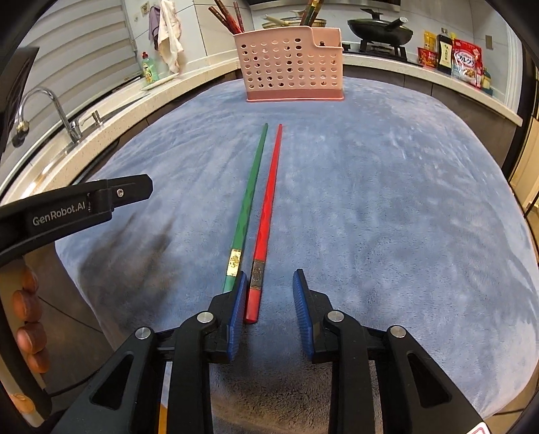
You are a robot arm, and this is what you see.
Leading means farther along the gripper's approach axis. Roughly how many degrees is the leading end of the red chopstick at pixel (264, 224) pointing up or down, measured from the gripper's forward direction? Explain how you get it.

Ends: upper (280, 124); lower (250, 324)
Axis, lower to upper (right, down, forward): x=0.10, y=-0.75, z=0.65
Fingers: x=0.00, y=-0.21, z=0.98
Result: 37° up

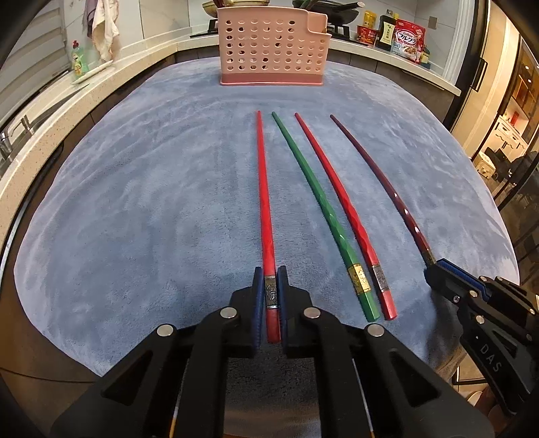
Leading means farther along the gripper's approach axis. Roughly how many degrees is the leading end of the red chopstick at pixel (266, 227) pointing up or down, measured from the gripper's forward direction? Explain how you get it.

Ends: upper (258, 111); lower (274, 343)
Axis, lower to upper (right, down, forward): x=-0.07, y=-0.83, z=0.55
Fingers: x=-0.01, y=-0.27, z=0.96
Result: 41° up

